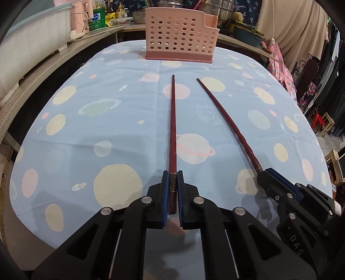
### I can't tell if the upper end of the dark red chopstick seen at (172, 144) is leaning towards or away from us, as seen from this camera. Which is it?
Away

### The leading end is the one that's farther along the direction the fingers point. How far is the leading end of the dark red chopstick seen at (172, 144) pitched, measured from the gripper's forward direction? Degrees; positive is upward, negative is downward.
38

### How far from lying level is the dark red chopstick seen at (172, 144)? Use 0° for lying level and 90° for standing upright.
2 degrees

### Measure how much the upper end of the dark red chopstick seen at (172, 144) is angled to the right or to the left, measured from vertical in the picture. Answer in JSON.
{"direction": "none", "degrees": 0}

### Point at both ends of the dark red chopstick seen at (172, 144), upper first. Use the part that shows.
(173, 75) and (172, 214)

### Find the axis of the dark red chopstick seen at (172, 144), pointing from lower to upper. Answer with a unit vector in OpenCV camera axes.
(0.01, -0.81, 0.59)

